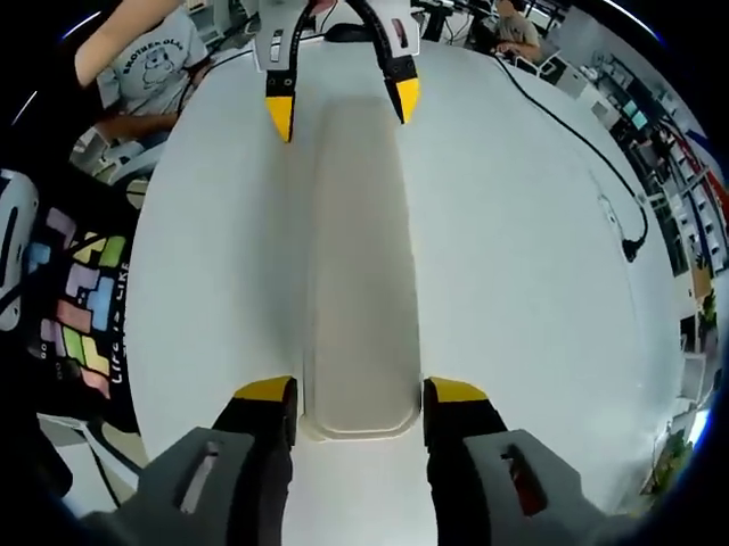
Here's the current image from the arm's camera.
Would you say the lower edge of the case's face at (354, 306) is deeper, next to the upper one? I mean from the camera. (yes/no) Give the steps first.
Normal (right, down, forward): x=0.06, y=-0.39, z=-0.92
Result: no
